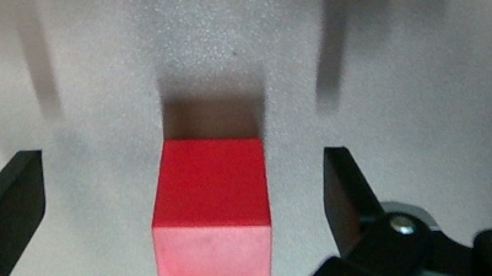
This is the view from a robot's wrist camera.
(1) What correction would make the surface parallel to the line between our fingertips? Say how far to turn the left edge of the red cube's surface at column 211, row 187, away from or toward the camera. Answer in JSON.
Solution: {"turn": "none", "degrees": 0}
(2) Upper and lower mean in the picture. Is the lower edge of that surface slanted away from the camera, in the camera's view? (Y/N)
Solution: N
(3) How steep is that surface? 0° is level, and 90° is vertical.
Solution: 88 deg.
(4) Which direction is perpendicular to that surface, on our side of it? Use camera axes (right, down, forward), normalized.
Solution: x=0.02, y=-0.74, z=-0.67
